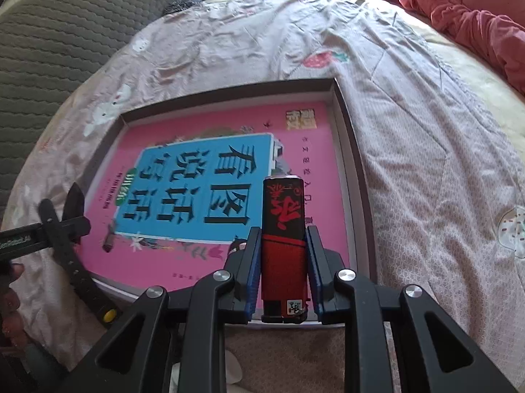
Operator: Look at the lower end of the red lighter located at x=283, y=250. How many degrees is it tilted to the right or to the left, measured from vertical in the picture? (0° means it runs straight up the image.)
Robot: Right by 2 degrees.
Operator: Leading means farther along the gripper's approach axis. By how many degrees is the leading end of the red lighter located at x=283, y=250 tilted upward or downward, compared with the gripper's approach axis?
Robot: Up by 50 degrees.
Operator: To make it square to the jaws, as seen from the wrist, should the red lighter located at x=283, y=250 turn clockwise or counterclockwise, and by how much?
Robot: Turn it CW by 2 degrees.
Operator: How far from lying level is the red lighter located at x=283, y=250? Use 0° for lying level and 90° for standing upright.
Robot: 9 degrees.
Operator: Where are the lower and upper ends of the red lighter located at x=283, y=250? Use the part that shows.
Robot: x=286, y=323 and x=281, y=176
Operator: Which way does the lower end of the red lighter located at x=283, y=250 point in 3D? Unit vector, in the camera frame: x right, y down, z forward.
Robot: x=-0.01, y=0.94, z=-0.33
